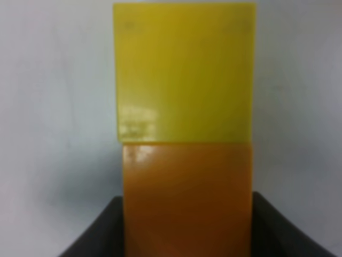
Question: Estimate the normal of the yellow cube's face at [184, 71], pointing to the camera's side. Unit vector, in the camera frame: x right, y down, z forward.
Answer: (-0.04, 0.12, -0.99)

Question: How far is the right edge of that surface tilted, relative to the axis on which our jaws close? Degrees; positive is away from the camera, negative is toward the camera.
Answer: -2

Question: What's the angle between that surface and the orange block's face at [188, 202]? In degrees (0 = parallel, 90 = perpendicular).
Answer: 3°

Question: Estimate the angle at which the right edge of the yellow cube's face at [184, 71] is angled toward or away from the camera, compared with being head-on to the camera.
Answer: 0°

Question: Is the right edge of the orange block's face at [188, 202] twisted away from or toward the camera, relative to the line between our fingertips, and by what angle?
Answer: 1° toward the camera

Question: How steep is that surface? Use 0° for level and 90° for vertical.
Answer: 5°

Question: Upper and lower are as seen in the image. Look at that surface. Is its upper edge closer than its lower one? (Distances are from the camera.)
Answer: Yes

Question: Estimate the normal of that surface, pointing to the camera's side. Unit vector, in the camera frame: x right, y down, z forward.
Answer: (-0.01, 0.08, -1.00)

